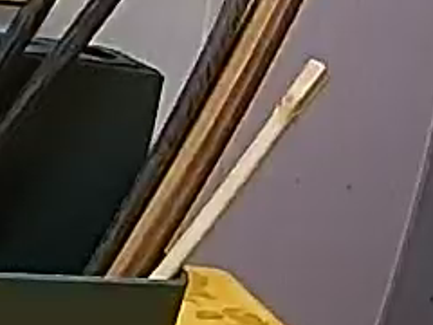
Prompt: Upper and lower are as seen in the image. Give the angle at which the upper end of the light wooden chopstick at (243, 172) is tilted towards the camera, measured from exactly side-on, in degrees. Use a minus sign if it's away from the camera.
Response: -13

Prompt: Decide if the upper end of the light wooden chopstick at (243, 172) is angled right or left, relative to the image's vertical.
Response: Right

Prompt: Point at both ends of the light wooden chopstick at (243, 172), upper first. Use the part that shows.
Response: (322, 63) and (158, 279)

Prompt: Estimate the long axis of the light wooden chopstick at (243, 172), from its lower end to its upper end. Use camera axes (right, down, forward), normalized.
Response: [0.64, -0.74, 0.21]

